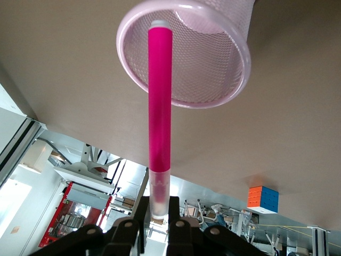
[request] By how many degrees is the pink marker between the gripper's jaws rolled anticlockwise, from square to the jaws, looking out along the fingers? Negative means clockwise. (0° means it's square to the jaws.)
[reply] -3
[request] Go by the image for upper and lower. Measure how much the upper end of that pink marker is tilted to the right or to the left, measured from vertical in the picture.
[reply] 0 degrees.
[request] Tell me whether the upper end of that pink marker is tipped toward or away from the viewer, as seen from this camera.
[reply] Toward.
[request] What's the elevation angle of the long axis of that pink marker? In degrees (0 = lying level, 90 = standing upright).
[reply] 38 degrees.
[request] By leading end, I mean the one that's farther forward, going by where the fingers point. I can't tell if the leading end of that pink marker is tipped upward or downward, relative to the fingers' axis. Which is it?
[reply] Down.
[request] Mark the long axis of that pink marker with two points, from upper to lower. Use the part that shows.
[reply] (160, 20) and (159, 218)
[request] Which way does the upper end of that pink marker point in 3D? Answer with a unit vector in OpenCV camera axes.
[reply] [0.02, -0.92, -0.40]
